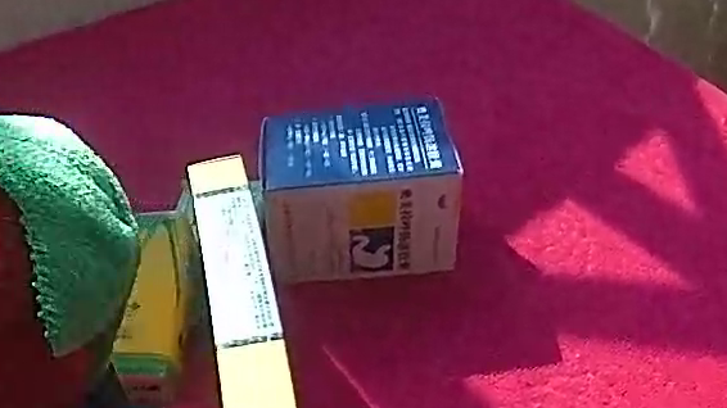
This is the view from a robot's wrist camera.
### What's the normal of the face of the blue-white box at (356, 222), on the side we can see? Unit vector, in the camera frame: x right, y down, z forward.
[0.09, 0.62, -0.78]

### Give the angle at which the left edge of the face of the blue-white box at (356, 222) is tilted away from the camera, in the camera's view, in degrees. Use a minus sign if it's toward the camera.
-6

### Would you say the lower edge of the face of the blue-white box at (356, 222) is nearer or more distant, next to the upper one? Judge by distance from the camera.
More distant.

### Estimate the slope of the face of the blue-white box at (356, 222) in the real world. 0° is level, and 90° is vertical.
89°.

